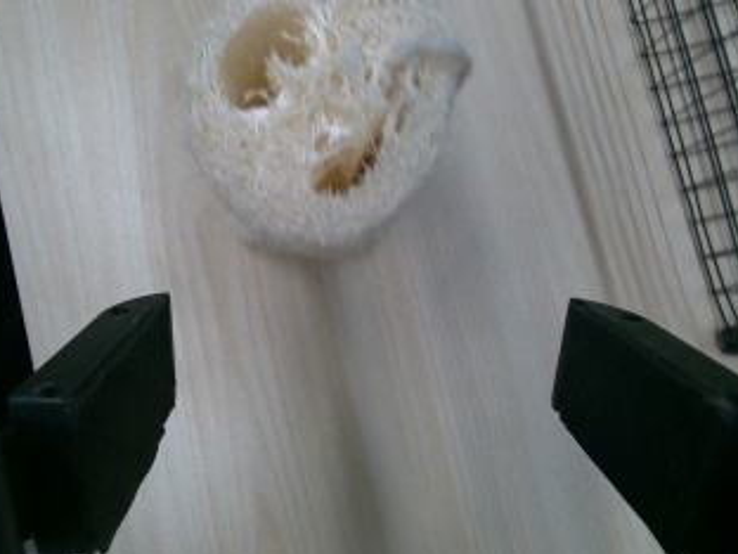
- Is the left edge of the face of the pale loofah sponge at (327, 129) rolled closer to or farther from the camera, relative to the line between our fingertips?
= farther
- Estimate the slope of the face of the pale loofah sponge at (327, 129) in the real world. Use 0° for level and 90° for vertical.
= 14°
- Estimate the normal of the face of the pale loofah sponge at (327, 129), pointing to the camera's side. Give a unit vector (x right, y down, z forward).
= [-0.06, 0.07, -1.00]
